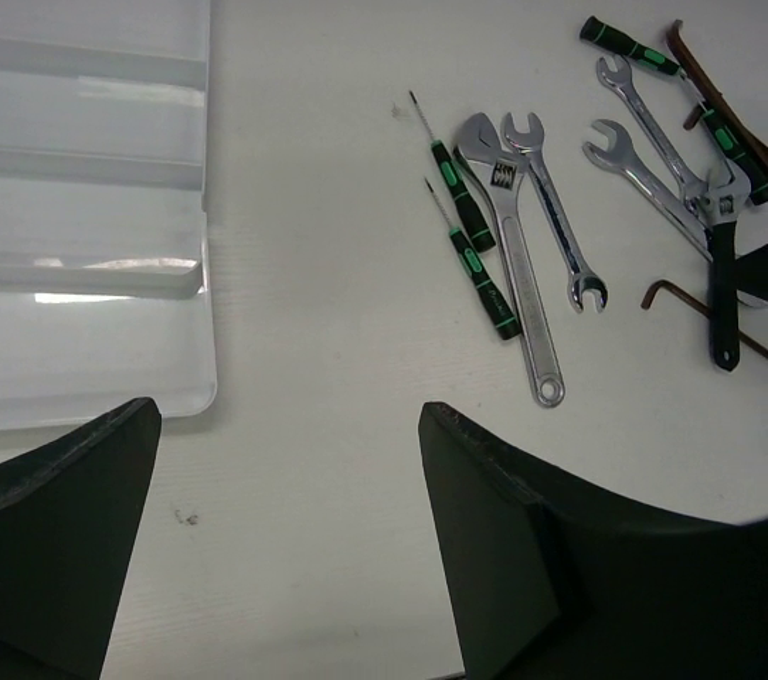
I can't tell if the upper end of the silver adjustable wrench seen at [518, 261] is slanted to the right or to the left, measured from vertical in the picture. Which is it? Left
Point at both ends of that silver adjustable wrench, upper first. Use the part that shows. [483, 112] and [550, 407]
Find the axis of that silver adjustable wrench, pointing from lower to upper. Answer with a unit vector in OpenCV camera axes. [-0.20, -0.98, 0.05]
